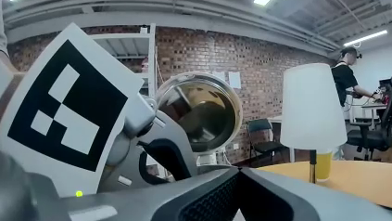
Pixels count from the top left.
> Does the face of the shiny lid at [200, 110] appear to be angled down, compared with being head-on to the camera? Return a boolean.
True
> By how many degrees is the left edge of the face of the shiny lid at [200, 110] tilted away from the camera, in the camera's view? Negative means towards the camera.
5
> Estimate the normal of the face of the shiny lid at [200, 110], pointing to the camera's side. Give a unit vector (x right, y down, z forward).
(-0.11, 0.32, -0.94)
